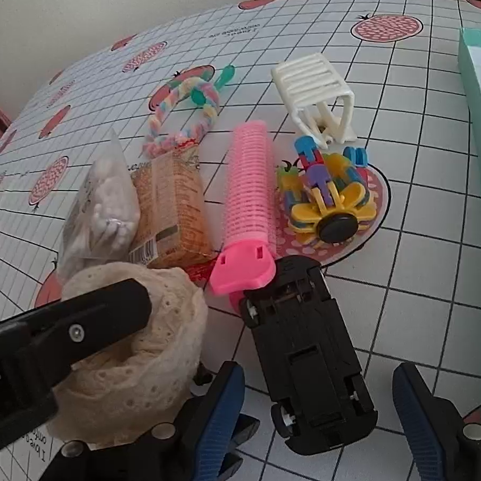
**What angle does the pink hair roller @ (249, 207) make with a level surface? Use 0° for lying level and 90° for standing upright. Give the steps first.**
Ends: lower (246, 296); upper (255, 120)
Axis, upper to lower (right, down, forward): x=-0.04, y=0.85, z=-0.53
Up: x=-0.40, y=-0.46, z=-0.79
Result: 2°

